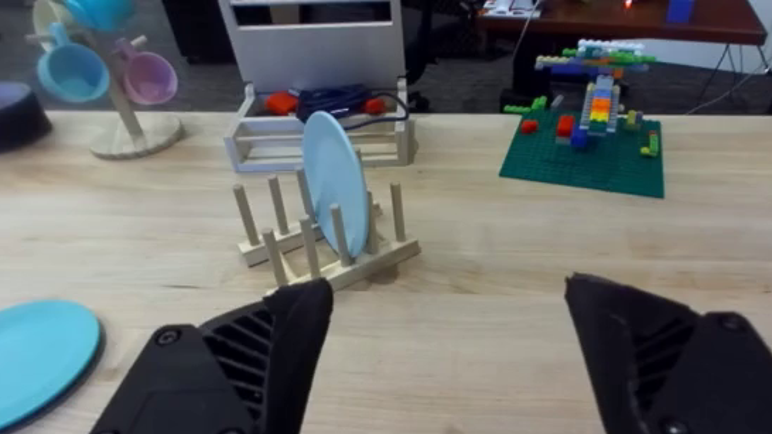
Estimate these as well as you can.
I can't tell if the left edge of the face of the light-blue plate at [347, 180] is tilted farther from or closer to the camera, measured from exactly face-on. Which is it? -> farther from the camera
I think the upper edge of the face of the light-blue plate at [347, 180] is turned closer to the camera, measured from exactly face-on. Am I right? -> yes
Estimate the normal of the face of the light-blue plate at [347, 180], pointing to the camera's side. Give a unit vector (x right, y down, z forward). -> (-0.90, 0.20, -0.40)
